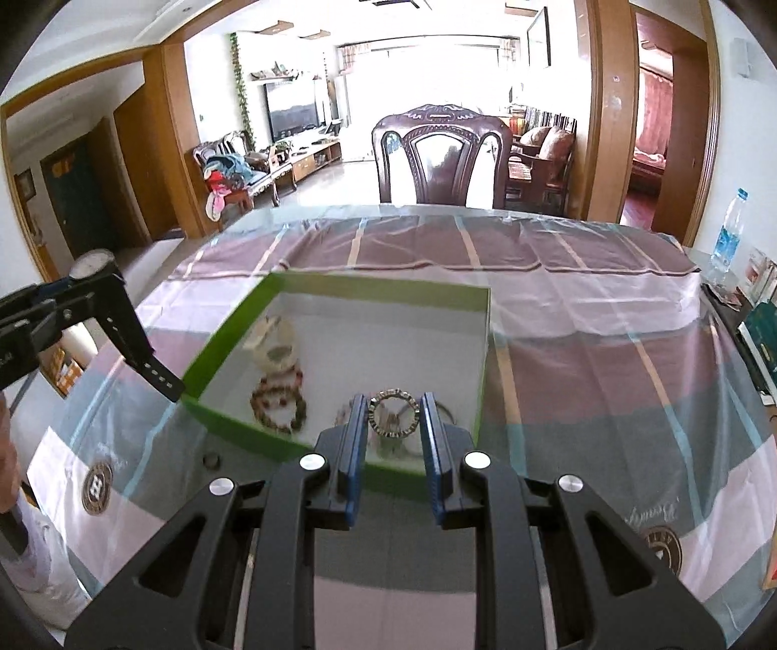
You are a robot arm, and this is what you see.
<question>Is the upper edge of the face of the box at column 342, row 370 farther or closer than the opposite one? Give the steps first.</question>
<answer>Normal (right, down, forward): [-0.09, -0.73, -0.68]
Result: Farther.</answer>
